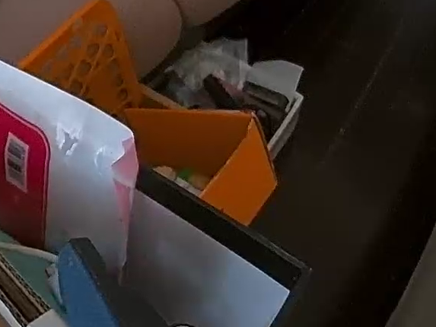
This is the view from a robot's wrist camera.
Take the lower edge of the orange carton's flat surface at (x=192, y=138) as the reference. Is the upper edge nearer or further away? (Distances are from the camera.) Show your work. Normal (right, down, forward): (-0.58, 0.47, -0.67)
Result: Nearer.
